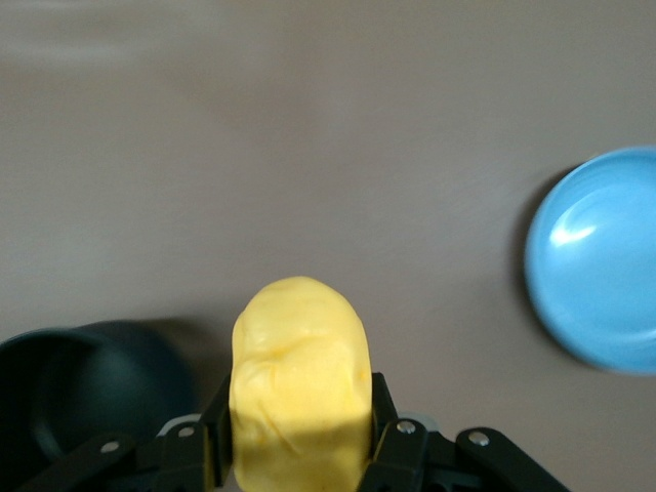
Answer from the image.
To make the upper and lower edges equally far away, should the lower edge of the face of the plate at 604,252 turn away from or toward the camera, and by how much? turn it 2° away from the camera
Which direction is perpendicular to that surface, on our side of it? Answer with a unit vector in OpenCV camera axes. x=-0.02, y=-0.05, z=-1.00
